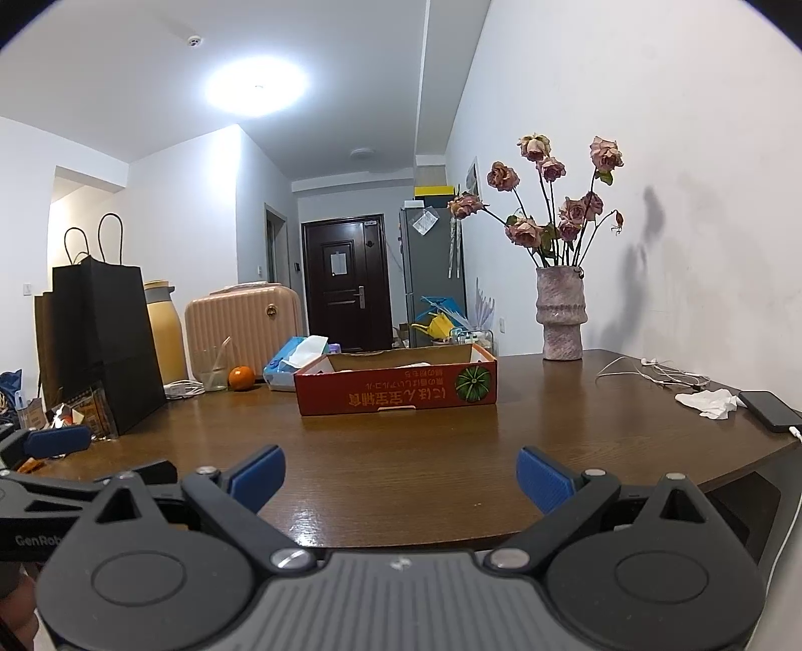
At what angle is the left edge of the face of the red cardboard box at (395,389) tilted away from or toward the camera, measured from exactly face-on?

Away by 3°.

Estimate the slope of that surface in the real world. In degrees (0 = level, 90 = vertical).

88°.

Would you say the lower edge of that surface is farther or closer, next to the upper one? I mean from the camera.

Farther.

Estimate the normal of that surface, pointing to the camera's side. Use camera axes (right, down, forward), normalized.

[-0.03, 0.11, -0.99]

